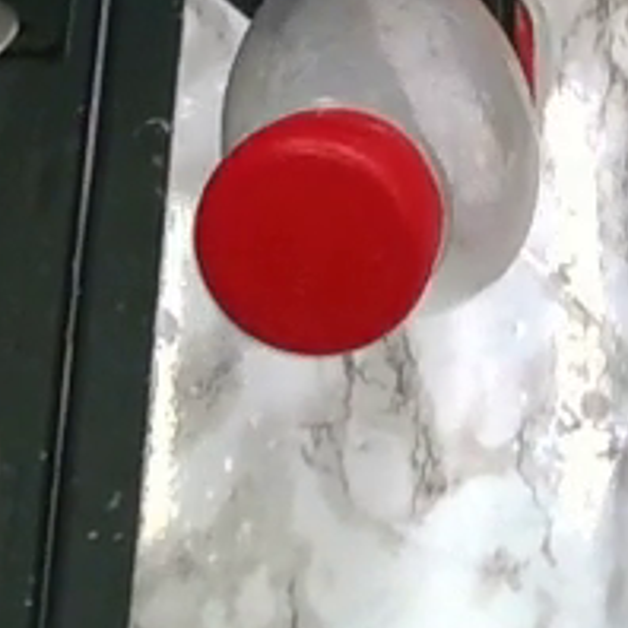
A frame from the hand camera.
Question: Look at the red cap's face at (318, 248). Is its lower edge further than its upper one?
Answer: Yes.

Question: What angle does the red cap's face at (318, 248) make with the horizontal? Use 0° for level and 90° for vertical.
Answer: 34°.

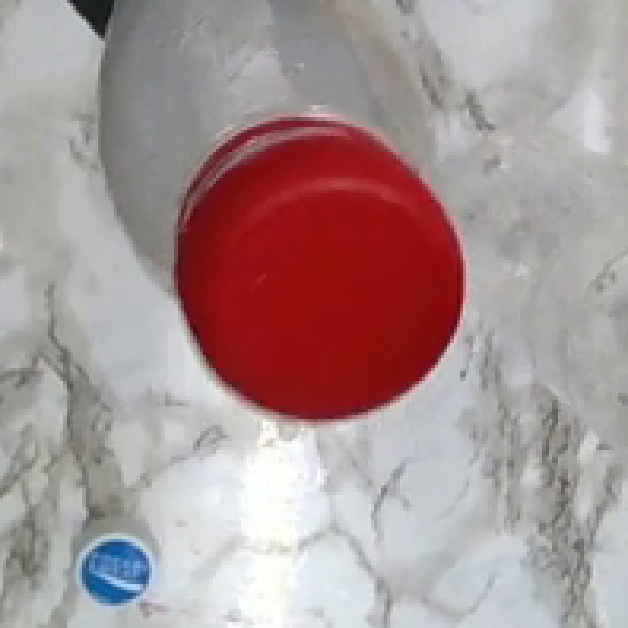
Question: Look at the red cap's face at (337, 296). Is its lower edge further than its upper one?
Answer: Yes.

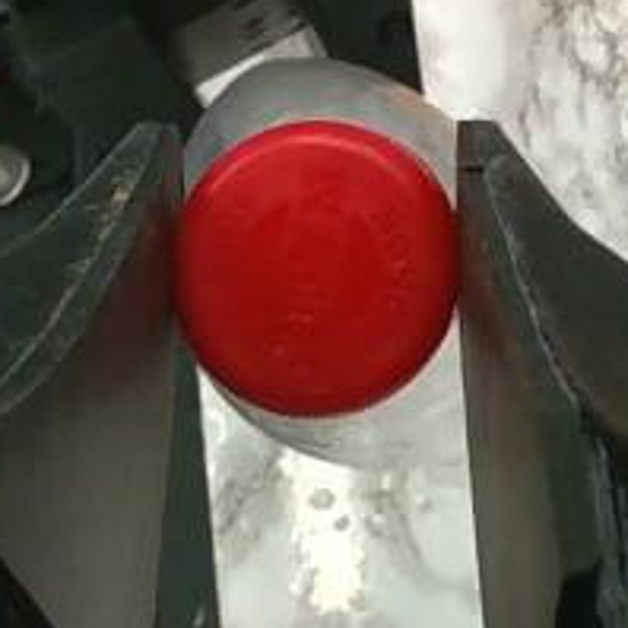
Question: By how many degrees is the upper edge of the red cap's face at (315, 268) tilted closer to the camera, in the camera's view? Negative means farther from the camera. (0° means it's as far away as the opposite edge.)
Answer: 6

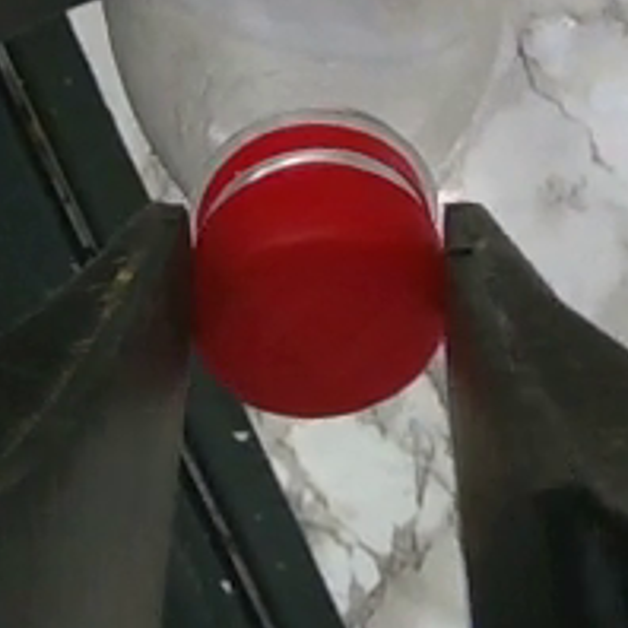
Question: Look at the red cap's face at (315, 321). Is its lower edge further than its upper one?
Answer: Yes.

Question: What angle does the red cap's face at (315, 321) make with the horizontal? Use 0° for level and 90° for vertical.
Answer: 22°.

